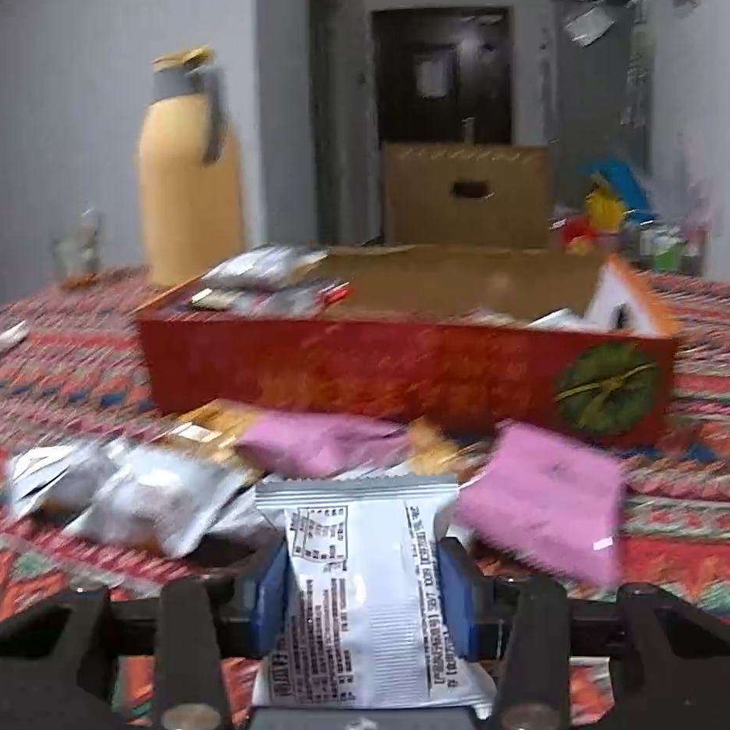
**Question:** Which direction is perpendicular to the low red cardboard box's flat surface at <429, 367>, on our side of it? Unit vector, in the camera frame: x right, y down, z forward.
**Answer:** [-0.22, 0.43, -0.88]

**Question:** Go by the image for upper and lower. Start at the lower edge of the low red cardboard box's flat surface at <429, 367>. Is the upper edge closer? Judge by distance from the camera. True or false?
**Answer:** True.

